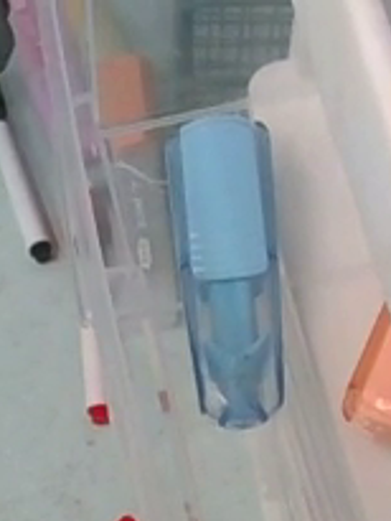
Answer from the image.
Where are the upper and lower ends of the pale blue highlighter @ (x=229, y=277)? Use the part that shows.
(x=211, y=117) and (x=246, y=427)
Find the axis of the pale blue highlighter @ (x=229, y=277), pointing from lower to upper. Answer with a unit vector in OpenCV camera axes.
(-0.11, -0.87, 0.49)
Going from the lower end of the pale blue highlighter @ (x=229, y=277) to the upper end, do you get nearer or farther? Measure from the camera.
Farther
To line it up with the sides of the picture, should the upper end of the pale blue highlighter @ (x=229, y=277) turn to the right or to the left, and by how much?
Turn it to the right by 6°
